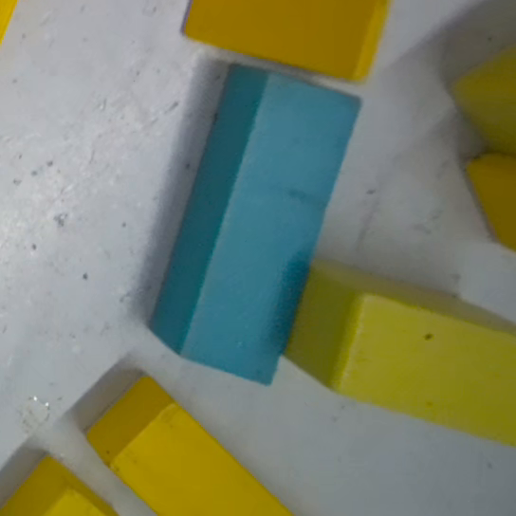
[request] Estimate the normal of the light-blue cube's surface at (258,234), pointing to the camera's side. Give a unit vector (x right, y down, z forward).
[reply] (0.61, 0.33, -0.72)
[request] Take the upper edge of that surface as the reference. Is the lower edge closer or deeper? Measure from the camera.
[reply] Deeper.
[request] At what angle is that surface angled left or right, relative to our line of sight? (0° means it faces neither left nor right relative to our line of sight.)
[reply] Right by 40 deg.
